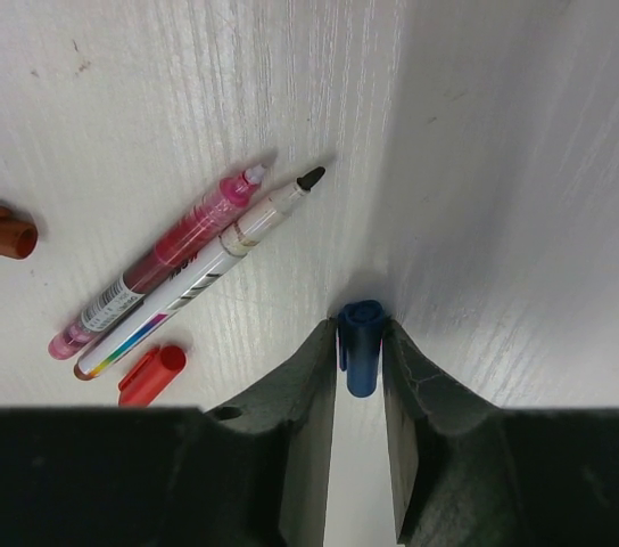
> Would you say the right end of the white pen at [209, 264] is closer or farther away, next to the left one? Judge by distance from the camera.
Closer
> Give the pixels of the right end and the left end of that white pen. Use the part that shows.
[322, 167] and [78, 378]
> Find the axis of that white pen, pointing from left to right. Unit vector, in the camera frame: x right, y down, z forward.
(0.68, -0.49, -0.54)
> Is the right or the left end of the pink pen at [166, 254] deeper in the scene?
The left end
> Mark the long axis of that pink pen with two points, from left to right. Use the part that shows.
[54, 357] and [264, 166]
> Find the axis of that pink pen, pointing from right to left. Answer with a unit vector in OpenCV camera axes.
(-0.69, 0.47, 0.55)
